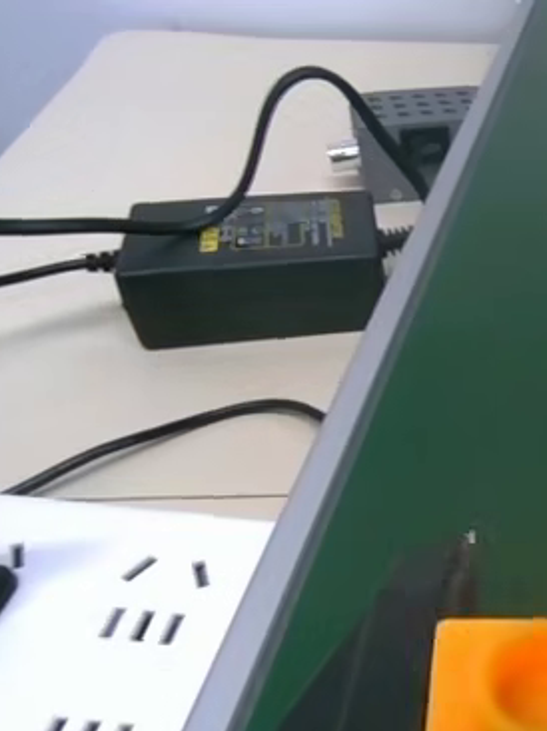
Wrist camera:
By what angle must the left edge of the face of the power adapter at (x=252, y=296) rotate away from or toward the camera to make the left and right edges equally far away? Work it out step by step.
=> Normal (right, down, forward): (-0.04, 0.56, -0.82)
Result: turn it toward the camera by 4 degrees
